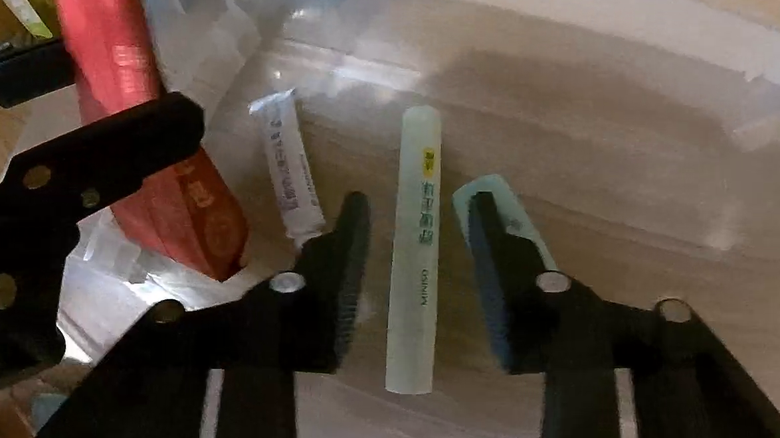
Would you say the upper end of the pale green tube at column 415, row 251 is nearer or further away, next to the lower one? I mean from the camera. Further away
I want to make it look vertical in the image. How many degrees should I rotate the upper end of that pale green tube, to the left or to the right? Turn it to the left by 3°
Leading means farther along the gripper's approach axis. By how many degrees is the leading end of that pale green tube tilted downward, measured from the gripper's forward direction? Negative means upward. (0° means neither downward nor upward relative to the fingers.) -44
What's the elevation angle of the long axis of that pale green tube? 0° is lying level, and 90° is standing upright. 1°
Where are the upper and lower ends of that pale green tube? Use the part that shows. column 422, row 105 and column 407, row 395
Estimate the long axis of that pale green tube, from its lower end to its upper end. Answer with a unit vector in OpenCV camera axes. (0.07, -0.96, 0.26)
